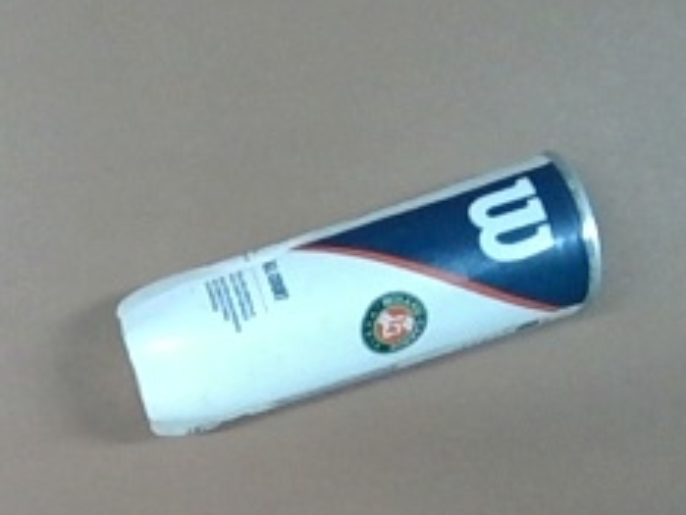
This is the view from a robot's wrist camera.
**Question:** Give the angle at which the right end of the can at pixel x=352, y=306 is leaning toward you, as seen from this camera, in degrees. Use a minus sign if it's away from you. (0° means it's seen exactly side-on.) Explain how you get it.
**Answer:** Ends: right x=595, y=225; left x=135, y=378
Axis, left to right (right, down, forward): (0.94, -0.29, 0.19)
Result: -11

